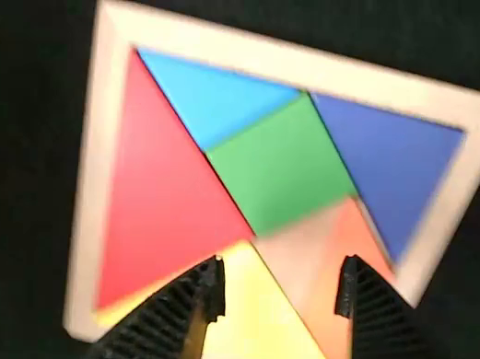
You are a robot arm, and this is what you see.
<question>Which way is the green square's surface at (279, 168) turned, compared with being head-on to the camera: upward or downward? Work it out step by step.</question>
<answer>Normal (right, down, forward): (-0.09, 0.28, -0.95)
Result: Down</answer>
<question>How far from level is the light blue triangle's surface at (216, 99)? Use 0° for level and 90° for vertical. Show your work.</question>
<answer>Normal (right, down, forward): (-0.03, 0.31, -0.95)
Up: (-0.08, 0.30, -0.95)
Result: 3°</answer>
